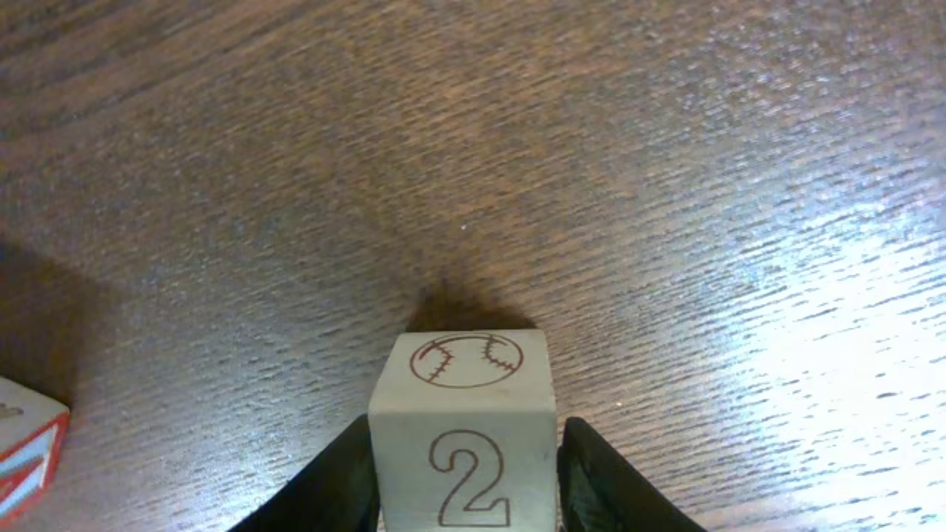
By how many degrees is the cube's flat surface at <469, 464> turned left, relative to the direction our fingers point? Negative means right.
1

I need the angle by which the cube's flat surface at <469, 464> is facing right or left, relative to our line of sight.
Left by 2°

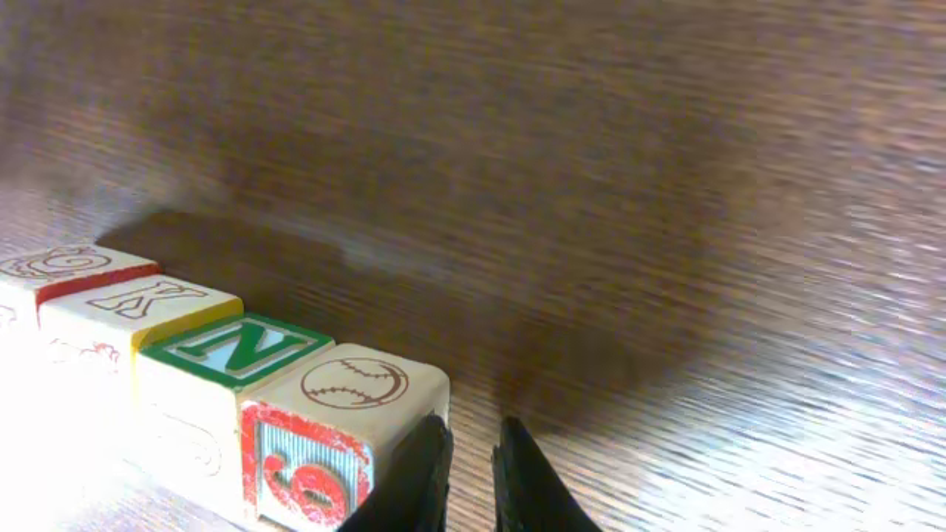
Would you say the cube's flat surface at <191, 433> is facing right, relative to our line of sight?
No

